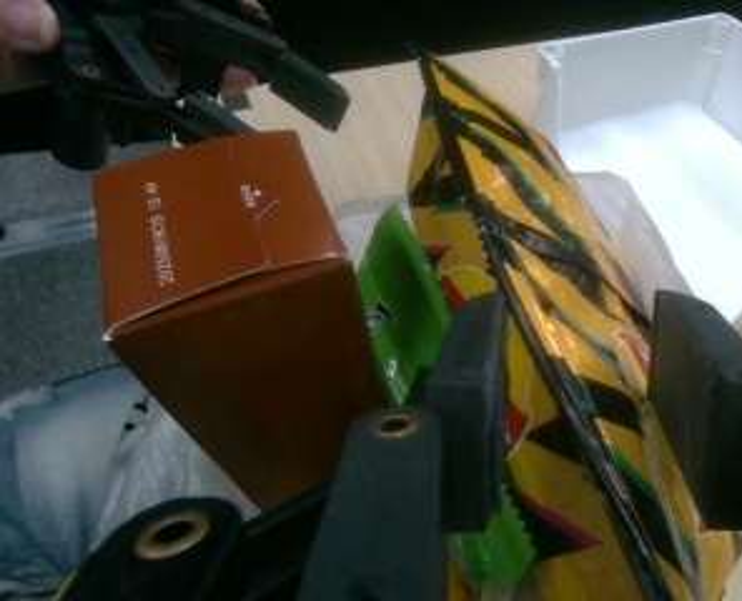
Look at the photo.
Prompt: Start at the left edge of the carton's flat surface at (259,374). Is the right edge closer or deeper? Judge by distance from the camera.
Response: deeper

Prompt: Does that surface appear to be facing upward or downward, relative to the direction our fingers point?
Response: down

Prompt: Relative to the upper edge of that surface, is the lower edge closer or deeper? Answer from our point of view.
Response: deeper

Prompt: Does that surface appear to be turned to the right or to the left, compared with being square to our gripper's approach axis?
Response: right

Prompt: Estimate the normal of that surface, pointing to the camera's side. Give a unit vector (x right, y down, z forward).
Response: [0.31, 0.68, -0.66]

